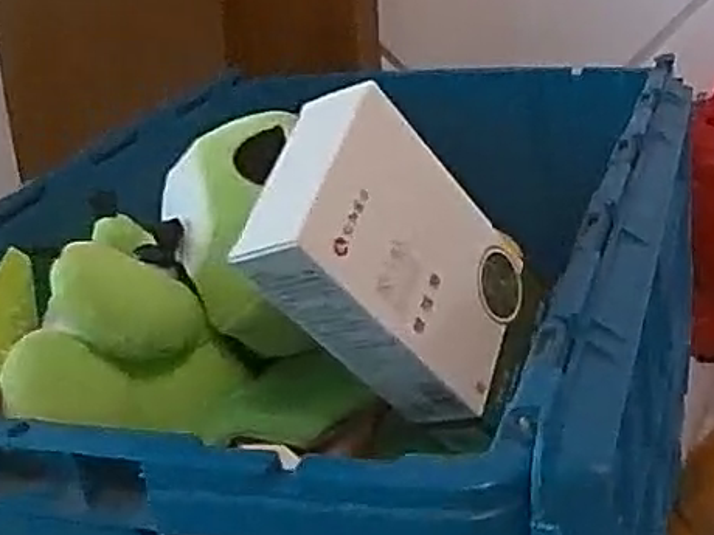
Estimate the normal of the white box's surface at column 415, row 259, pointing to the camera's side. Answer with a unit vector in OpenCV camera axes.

x=0.71, y=-0.14, z=-0.69

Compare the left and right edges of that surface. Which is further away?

right

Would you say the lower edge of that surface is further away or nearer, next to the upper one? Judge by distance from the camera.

nearer

